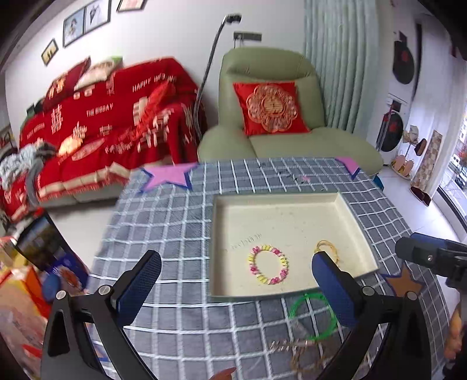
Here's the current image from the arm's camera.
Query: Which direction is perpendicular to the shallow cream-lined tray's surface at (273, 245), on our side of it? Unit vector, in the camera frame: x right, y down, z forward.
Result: x=-0.01, y=-0.78, z=-0.63
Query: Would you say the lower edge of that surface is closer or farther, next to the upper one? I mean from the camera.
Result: closer
